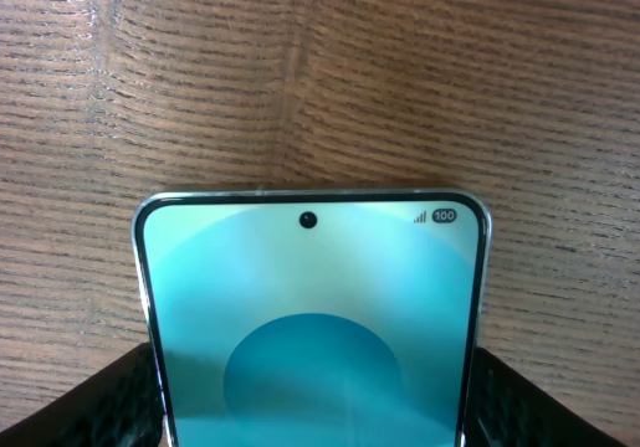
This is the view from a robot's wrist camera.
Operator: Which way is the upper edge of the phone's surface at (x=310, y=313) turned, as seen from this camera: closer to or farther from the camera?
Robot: Closer.
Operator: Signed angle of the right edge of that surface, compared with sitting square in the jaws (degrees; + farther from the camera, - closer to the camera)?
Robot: 1
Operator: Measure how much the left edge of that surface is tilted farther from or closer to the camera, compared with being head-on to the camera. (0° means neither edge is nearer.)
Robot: 0°.
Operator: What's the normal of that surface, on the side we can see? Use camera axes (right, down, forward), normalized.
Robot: x=0.02, y=0.26, z=-0.96
